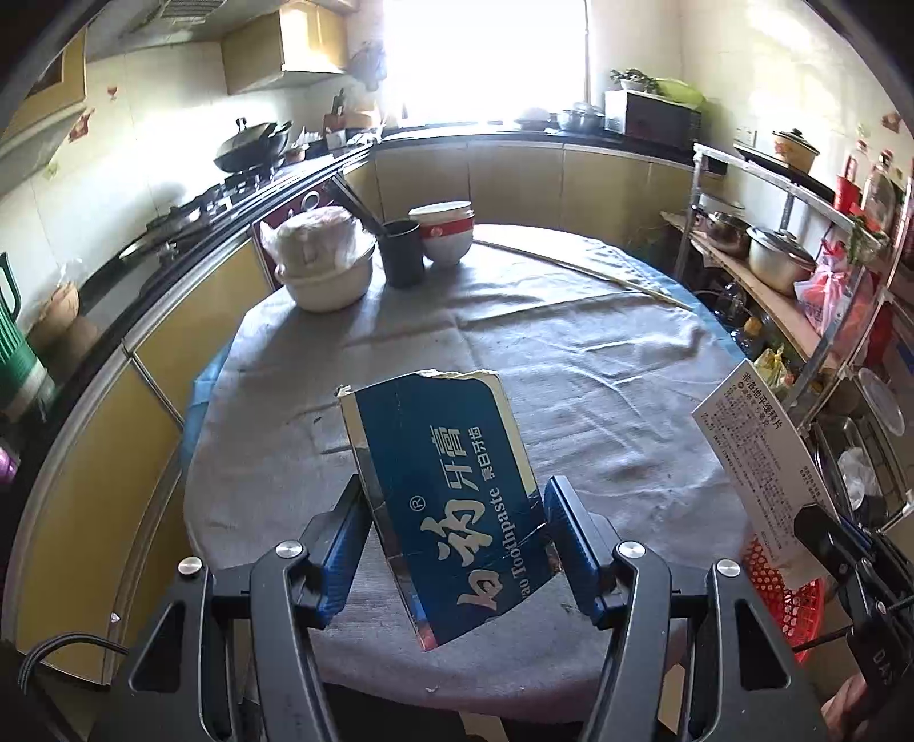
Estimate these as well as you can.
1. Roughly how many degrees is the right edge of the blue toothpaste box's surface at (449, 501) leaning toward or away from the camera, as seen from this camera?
15 degrees away from the camera
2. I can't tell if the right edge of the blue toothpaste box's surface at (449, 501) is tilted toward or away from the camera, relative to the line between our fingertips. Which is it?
away from the camera
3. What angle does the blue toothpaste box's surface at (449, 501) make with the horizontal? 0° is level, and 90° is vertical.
32 degrees
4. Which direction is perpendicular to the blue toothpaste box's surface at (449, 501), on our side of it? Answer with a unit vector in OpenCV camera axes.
[0.27, -0.34, -0.90]
